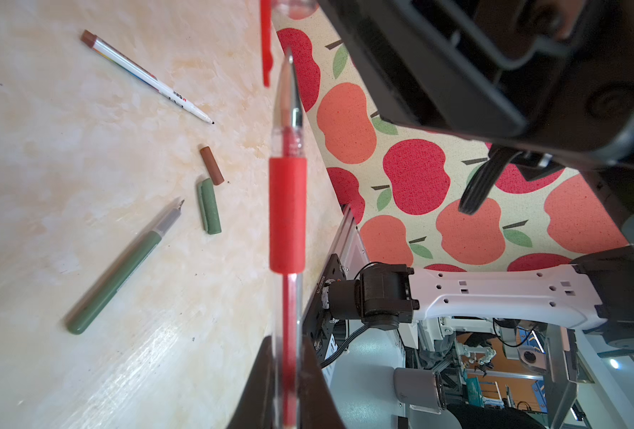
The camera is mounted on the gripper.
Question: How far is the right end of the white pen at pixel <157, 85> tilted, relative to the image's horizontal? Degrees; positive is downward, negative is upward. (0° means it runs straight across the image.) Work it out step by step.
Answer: Ends: right <213, 123>; left <82, 33>
Result: 35

